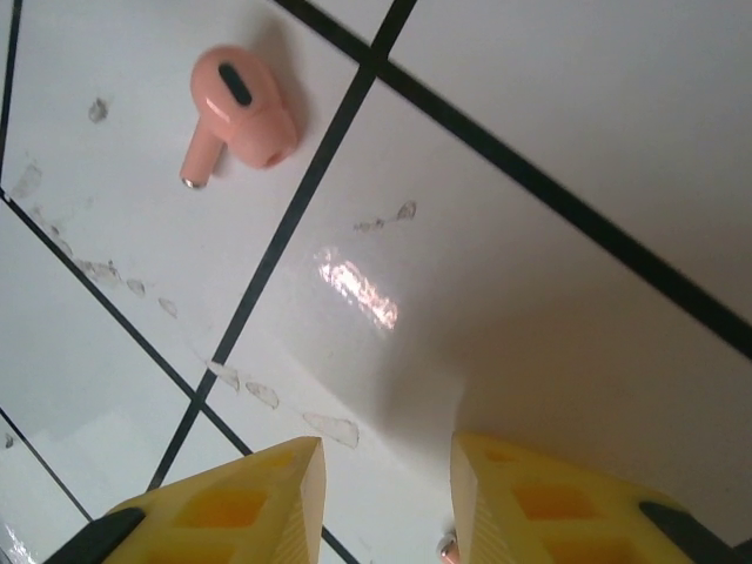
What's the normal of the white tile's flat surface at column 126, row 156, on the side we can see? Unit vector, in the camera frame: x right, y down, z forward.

[-0.46, 0.25, -0.85]

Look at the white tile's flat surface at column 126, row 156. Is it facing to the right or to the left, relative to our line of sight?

Left.

